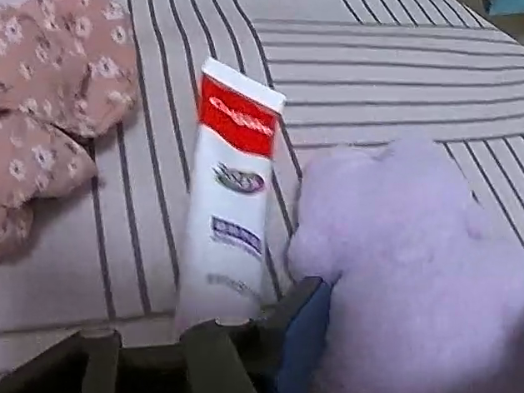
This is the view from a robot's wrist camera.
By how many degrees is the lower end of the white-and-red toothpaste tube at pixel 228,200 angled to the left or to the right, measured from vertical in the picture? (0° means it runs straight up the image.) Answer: 6° to the left
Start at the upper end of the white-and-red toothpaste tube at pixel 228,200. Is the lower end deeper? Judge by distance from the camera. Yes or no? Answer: no
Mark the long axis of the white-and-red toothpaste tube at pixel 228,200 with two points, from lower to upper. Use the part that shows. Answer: 217,337 and 246,63
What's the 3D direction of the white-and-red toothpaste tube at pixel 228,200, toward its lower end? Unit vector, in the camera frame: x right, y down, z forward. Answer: [-0.03, 0.66, -0.75]
